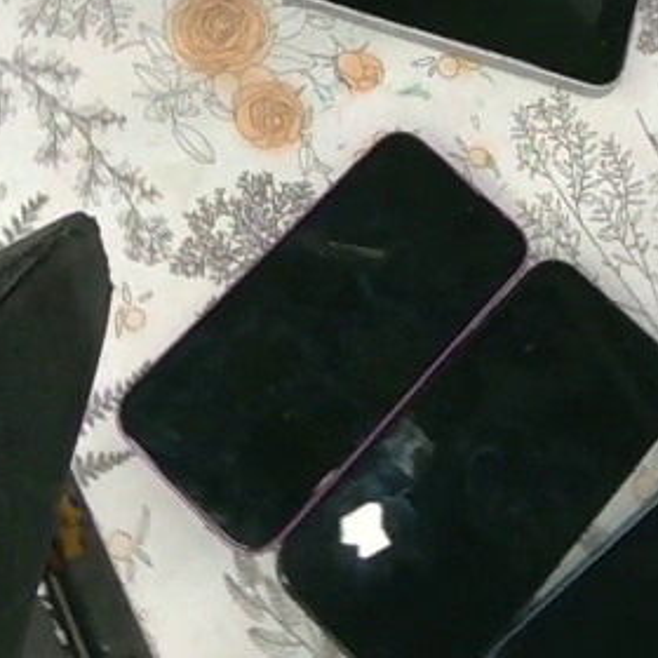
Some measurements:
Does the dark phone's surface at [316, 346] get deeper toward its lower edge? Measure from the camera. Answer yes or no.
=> no
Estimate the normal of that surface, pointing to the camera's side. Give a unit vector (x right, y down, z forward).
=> [0.03, -0.17, -0.99]
